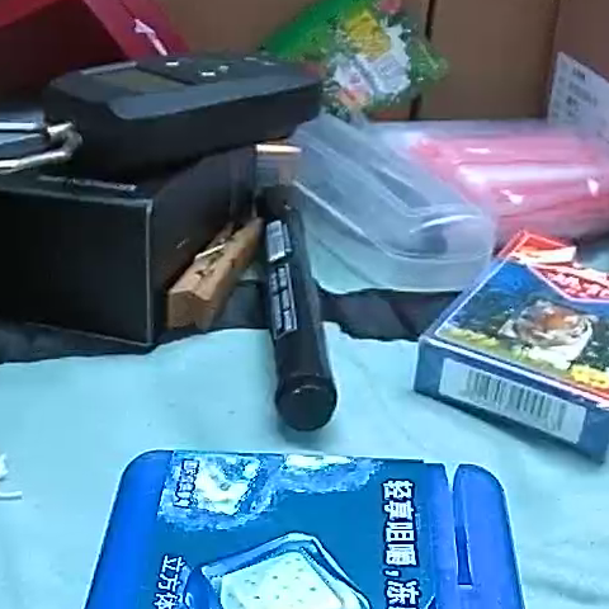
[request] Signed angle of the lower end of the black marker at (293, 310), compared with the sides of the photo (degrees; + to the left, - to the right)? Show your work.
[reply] Ends: lower (310, 433); upper (276, 187)
Result: -8
